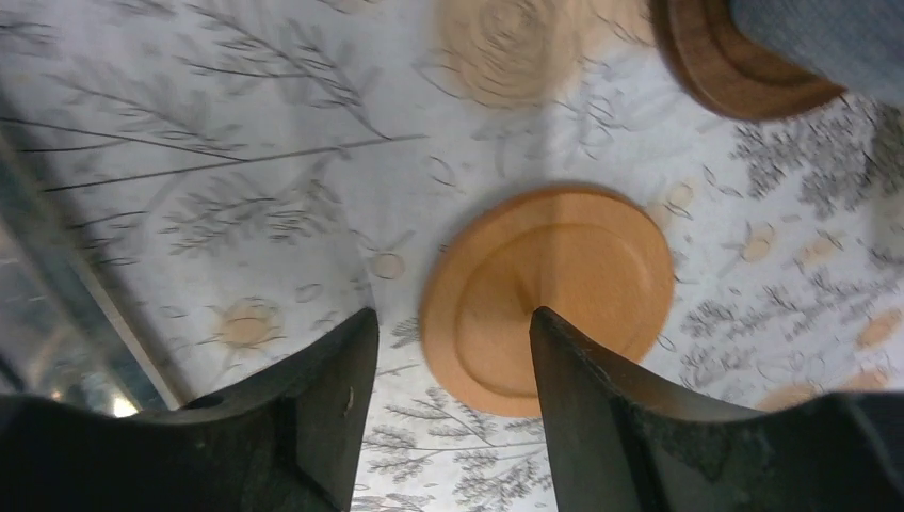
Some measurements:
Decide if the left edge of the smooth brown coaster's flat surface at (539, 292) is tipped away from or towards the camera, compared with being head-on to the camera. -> Towards
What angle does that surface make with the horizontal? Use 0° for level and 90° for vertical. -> 1 degree
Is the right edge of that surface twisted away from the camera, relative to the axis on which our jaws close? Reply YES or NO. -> YES
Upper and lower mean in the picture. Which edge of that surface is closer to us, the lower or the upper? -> Upper
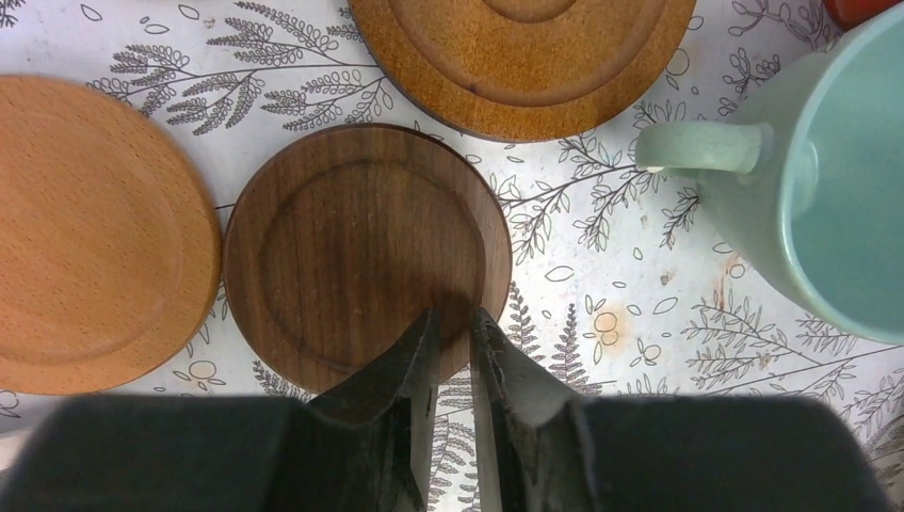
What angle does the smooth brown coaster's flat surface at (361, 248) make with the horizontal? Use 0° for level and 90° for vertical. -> 3 degrees
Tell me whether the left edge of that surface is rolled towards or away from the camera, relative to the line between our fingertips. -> Towards
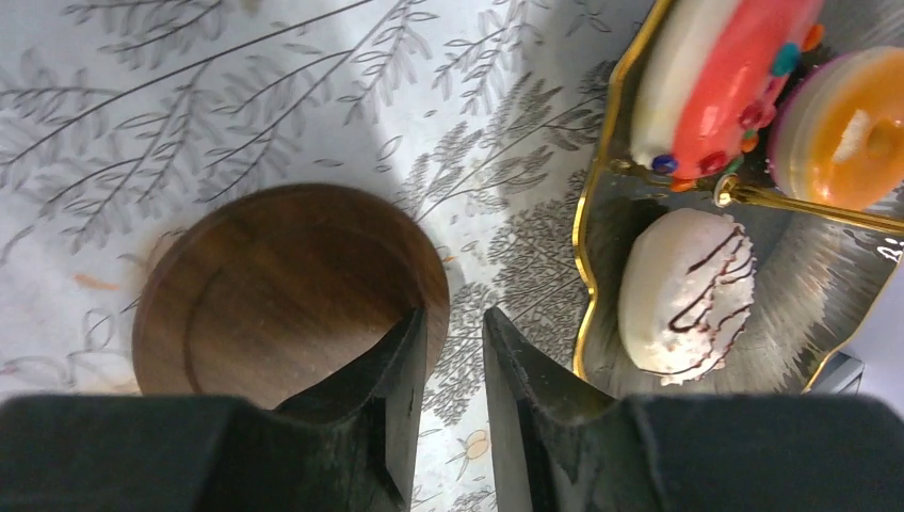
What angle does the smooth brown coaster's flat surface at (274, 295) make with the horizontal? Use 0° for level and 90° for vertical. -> 2 degrees
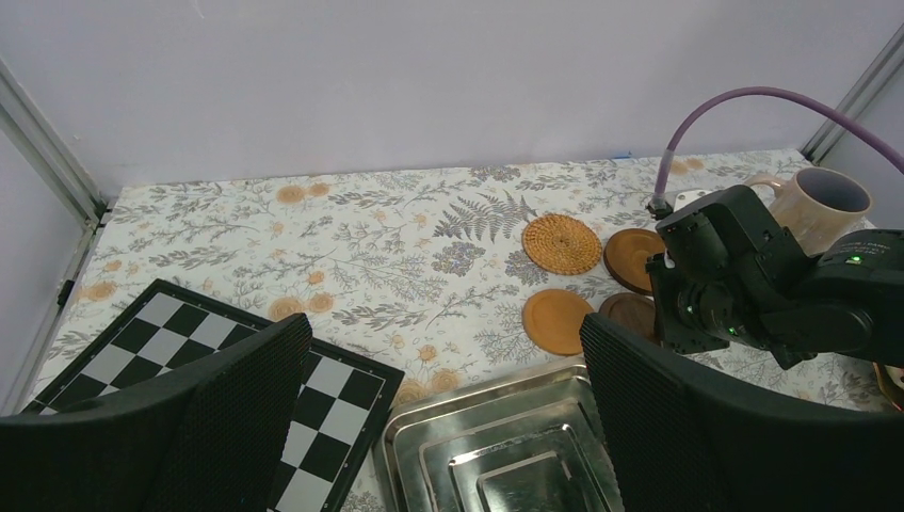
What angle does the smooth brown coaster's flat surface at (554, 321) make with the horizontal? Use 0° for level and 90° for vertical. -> 0 degrees
